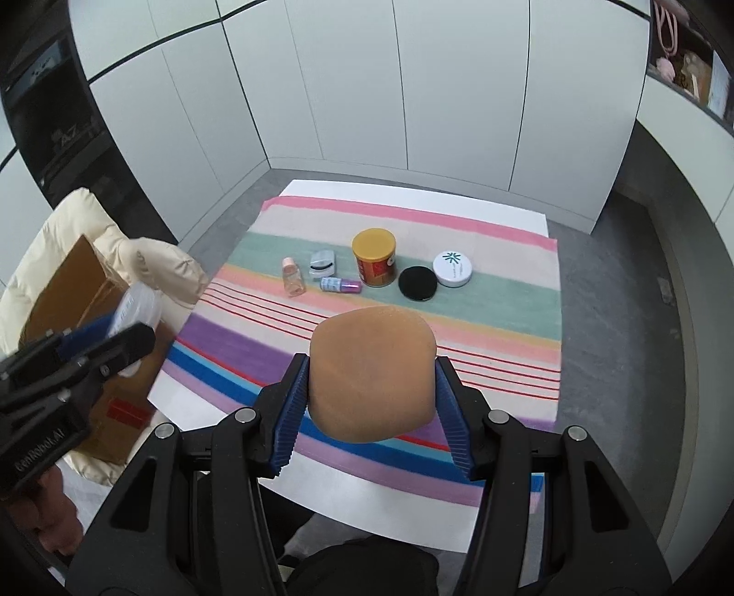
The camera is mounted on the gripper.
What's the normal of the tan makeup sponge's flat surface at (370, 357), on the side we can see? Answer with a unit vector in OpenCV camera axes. (-0.07, -0.55, -0.83)
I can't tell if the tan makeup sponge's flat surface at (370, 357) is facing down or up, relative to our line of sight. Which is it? Up.
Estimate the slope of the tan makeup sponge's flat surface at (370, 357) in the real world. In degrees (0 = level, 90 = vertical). 4 degrees.
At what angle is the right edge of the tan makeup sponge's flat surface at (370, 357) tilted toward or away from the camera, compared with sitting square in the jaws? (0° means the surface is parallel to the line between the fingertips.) Toward by 4 degrees.
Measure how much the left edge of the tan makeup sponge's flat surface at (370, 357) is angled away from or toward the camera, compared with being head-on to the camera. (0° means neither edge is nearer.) Away by 3 degrees.
